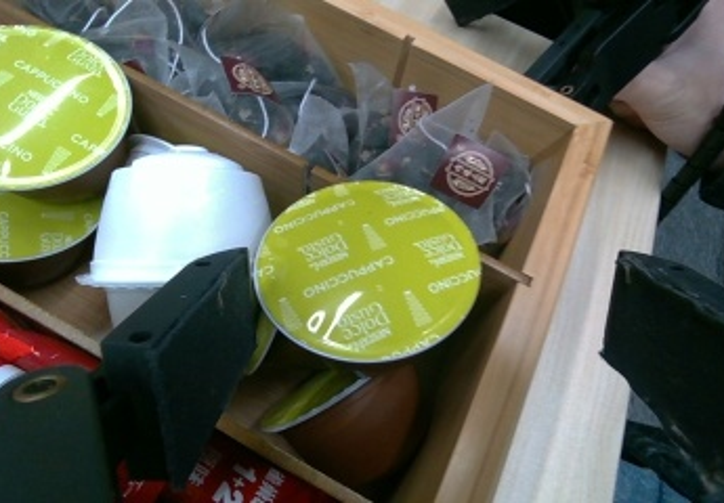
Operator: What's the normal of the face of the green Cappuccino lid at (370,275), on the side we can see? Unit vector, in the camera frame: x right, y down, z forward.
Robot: (-0.06, -0.60, -0.80)
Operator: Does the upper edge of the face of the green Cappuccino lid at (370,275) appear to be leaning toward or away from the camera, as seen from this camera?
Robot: Away from the camera.
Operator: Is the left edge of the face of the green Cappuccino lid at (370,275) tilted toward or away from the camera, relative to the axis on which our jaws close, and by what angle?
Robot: Away from the camera by 1°.
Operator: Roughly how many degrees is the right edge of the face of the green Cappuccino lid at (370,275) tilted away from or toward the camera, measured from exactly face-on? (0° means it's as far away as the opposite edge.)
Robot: Toward the camera by 3°.
